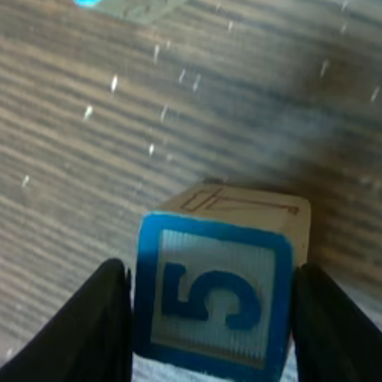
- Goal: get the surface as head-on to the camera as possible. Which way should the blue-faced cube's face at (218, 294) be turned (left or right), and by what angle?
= turn it 13° right
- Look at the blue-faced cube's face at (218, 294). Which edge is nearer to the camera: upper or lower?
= upper
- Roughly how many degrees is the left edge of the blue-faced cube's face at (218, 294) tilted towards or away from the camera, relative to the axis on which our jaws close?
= 12° away
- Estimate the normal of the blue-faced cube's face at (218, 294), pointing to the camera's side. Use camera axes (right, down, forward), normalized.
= [-0.27, 0.09, -0.96]
